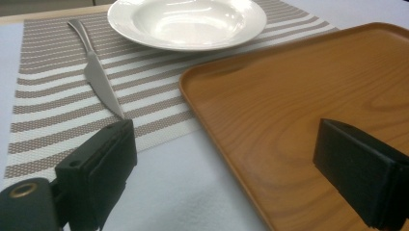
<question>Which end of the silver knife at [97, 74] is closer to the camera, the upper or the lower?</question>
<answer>lower</answer>
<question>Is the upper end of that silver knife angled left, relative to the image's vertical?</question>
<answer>yes</answer>
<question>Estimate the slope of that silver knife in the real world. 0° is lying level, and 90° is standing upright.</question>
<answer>1°</answer>
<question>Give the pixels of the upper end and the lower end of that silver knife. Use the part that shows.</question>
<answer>[76, 19] and [115, 121]</answer>
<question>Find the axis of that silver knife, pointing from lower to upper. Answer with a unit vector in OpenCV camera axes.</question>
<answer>[-0.50, -0.67, 0.55]</answer>
